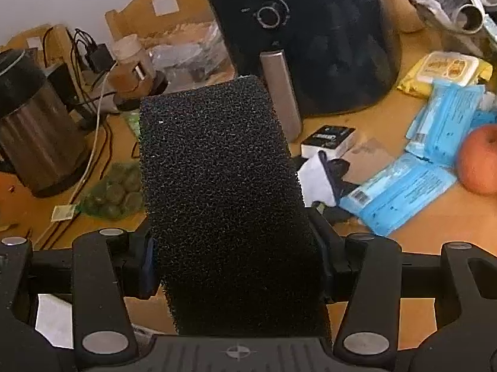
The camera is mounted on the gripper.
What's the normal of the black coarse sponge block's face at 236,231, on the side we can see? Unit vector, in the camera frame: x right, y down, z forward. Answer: [0.02, -0.04, -1.00]
